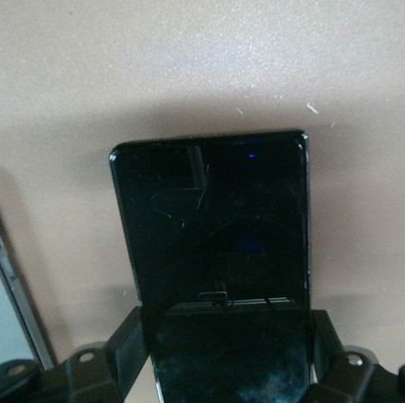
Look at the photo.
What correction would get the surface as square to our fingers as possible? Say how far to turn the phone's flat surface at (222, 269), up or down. turn it 9 degrees up
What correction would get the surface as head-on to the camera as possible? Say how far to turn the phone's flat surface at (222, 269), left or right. turn it 7 degrees right
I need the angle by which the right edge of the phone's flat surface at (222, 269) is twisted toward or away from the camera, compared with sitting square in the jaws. 1 degree toward the camera
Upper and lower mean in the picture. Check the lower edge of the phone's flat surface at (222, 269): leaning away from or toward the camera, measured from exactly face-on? away from the camera
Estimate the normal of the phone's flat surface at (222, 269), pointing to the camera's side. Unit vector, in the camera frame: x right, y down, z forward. x=-0.17, y=0.26, z=-0.95
